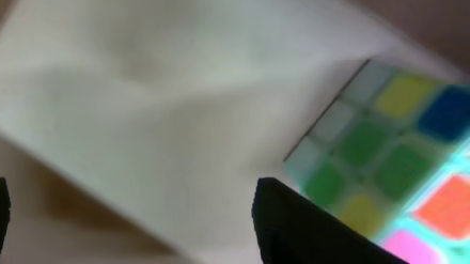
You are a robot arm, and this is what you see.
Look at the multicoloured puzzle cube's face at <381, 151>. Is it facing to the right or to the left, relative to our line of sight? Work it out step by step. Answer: Normal (right, down, forward): (-0.83, -0.42, -0.37)
Result: Left
